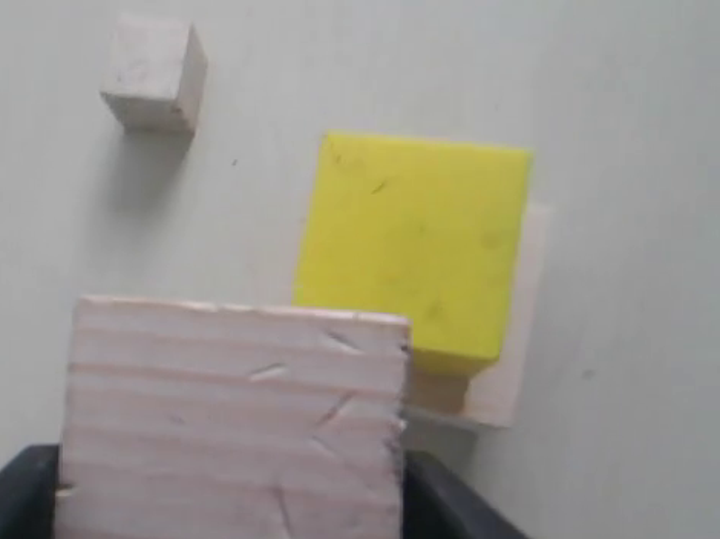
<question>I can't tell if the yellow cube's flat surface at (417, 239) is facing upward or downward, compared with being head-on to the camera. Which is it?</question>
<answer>Upward</answer>
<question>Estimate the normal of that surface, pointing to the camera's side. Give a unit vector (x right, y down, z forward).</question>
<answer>(-0.01, -0.19, -0.98)</answer>
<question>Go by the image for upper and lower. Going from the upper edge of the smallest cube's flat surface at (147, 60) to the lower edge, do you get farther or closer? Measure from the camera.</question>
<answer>Closer</answer>
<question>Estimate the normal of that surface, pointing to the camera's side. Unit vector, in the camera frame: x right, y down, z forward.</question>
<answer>(-0.02, -0.25, -0.97)</answer>
